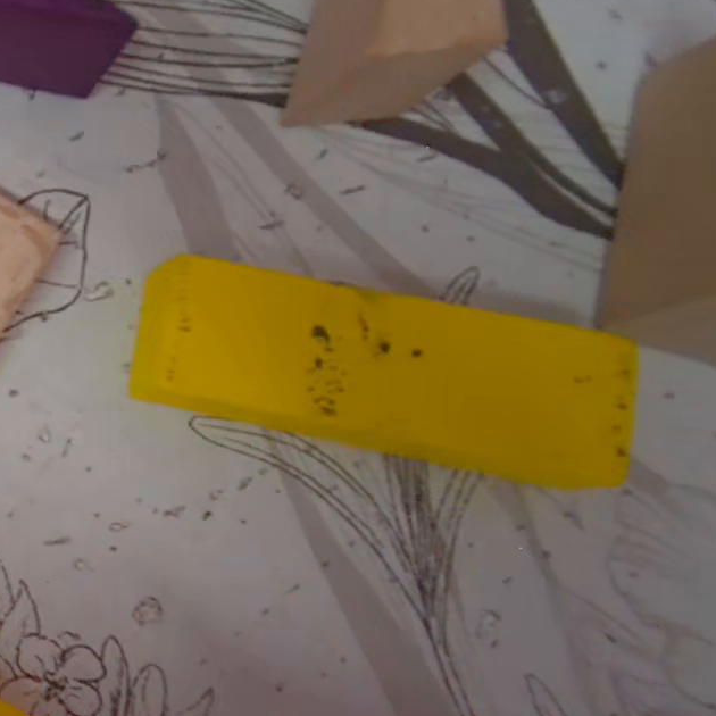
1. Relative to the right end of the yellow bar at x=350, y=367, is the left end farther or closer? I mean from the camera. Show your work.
Ends: left x=135, y=317; right x=648, y=436
Axis, right to left (right, down, forward): x=-0.82, y=-0.26, z=-0.52
Result: closer
